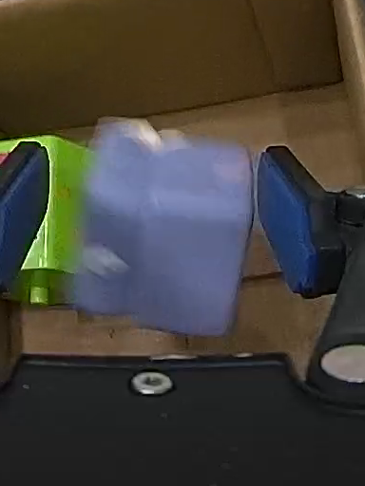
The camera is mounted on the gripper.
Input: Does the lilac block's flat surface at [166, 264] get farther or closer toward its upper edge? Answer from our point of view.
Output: Closer
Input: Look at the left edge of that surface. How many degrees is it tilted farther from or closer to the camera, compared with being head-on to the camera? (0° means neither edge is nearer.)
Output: Farther from the camera by 8 degrees
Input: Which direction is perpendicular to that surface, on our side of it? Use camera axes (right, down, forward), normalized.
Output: (-0.11, 0.18, -0.98)
